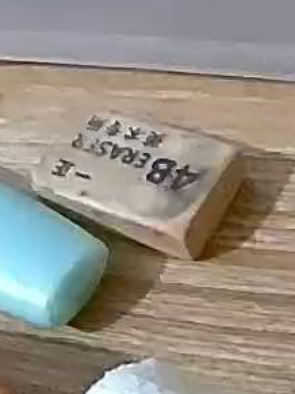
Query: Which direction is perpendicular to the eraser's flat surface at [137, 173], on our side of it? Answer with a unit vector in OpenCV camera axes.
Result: x=-0.27, y=-0.59, z=-0.76
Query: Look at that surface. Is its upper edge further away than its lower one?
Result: Yes
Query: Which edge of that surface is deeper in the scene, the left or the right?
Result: The left edge
